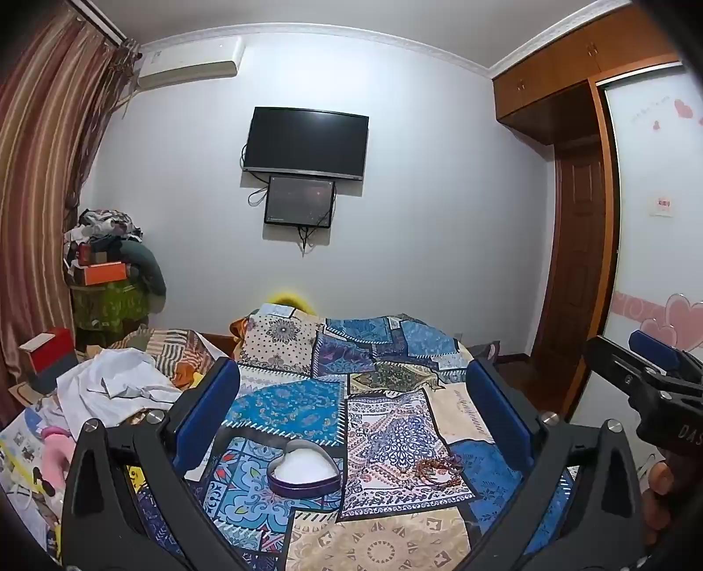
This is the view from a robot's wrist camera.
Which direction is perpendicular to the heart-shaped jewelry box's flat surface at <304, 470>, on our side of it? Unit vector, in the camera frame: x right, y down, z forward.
x=0.03, y=-0.99, z=-0.10

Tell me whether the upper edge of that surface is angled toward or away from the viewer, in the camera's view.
away

